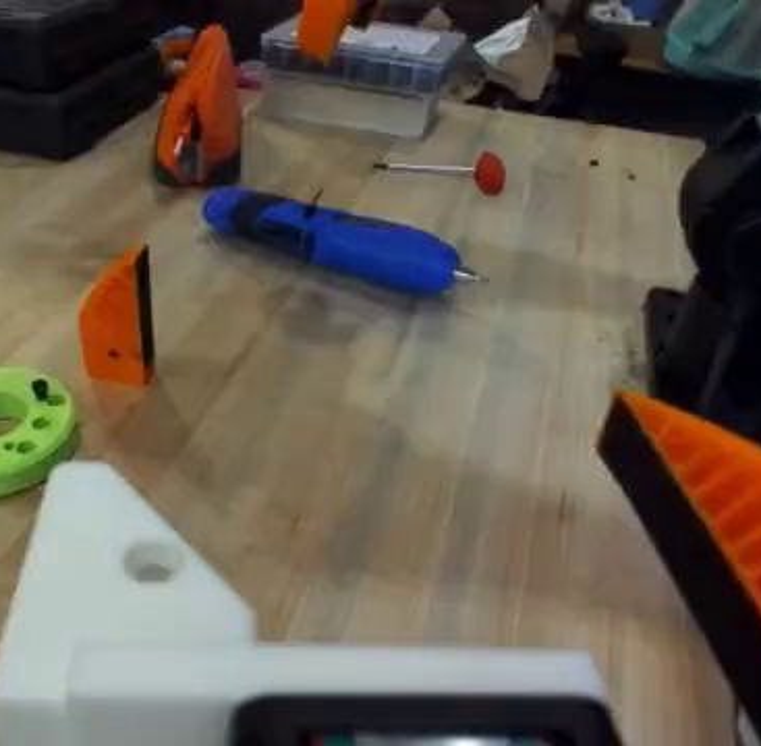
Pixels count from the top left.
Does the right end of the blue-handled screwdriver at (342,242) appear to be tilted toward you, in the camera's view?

Yes

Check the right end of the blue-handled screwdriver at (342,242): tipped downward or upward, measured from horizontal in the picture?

Downward

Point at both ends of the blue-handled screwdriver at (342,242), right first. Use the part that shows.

(483,283) and (204,202)

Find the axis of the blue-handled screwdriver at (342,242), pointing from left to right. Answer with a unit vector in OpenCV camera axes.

[0.90, 0.33, -0.27]

